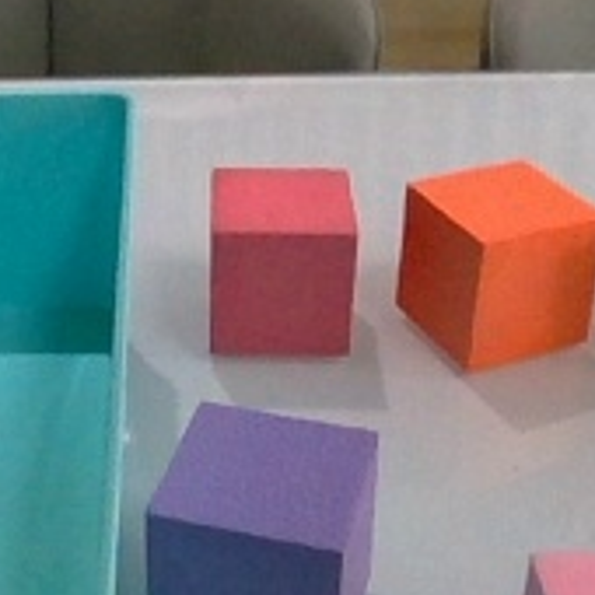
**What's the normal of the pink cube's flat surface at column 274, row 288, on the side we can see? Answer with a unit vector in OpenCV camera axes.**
[0.07, 0.55, -0.83]

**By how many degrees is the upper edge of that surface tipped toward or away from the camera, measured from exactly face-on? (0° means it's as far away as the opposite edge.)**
33 degrees toward the camera.

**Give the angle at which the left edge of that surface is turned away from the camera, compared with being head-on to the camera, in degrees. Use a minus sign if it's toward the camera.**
-4

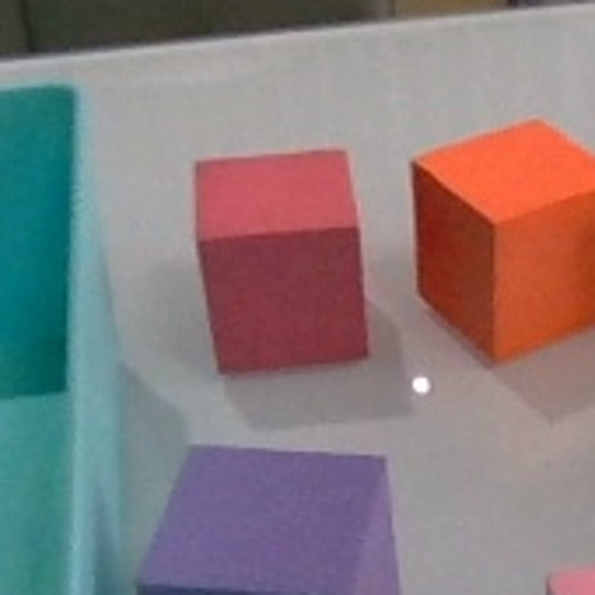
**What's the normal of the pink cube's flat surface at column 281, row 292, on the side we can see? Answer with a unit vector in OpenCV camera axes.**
[0.09, 0.56, -0.83]

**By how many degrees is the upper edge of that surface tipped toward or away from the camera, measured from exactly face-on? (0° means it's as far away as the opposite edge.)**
34 degrees toward the camera.

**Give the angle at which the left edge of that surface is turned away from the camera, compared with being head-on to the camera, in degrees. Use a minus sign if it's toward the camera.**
-6

